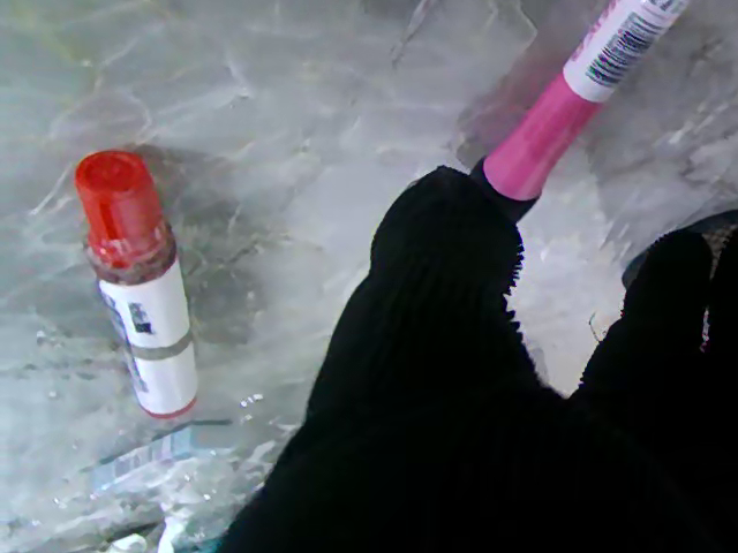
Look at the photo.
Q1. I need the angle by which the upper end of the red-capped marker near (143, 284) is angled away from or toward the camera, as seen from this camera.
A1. 64 deg toward

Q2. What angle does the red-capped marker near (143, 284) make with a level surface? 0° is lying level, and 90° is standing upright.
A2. 3 deg

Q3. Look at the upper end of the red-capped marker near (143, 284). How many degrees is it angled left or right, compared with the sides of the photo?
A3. 16 deg left

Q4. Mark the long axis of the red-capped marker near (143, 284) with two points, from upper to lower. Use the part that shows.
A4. (105, 150) and (180, 414)

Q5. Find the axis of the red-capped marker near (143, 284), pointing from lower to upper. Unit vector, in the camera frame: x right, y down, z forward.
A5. (0.08, -0.47, -0.88)

